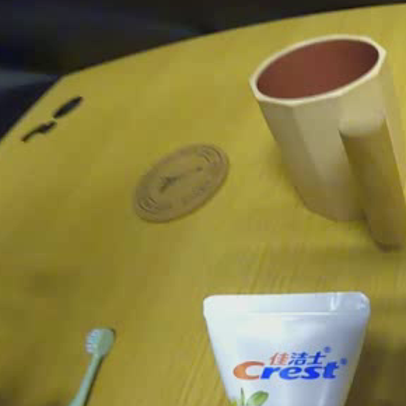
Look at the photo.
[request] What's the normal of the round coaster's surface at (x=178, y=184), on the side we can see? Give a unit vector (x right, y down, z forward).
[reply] x=-0.46, y=-0.64, z=-0.62
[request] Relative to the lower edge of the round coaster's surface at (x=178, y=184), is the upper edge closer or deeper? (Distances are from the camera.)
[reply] Deeper
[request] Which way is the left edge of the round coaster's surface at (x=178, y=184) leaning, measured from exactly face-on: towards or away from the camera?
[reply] Away
